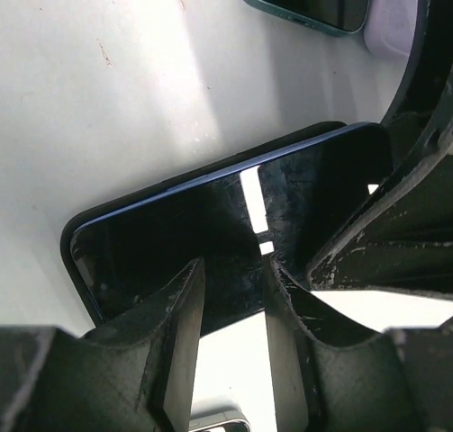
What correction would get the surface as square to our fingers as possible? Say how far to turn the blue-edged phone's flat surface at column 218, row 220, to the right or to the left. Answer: turn it to the left by 23 deg
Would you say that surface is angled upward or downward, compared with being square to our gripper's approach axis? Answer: upward
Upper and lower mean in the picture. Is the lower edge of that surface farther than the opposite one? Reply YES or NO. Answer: YES
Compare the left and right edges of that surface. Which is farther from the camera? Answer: the right edge
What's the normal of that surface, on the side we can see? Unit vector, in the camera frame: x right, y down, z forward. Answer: [0.30, 0.25, -0.92]
